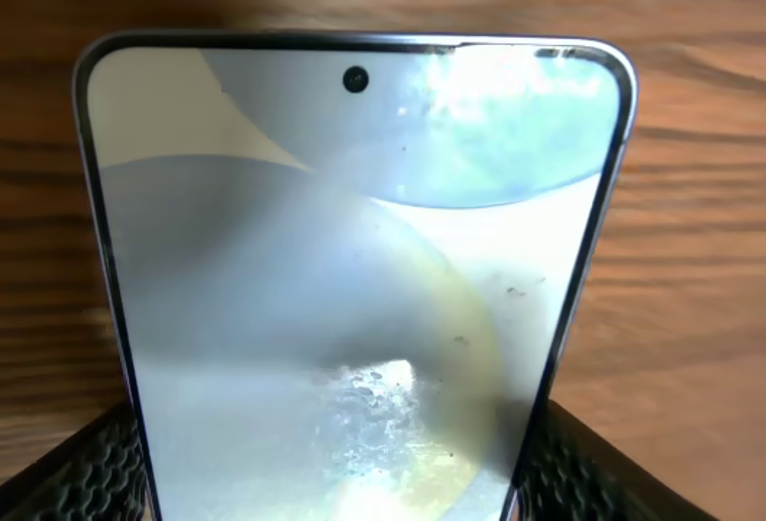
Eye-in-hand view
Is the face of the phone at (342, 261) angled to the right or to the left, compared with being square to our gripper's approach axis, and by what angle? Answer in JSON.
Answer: {"direction": "right", "degrees": 1}
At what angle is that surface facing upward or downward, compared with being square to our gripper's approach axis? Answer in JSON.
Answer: {"direction": "down", "degrees": 1}
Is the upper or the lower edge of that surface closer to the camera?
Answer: Upper
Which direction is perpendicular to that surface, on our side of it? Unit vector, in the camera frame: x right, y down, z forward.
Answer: x=0.13, y=0.46, z=-0.88
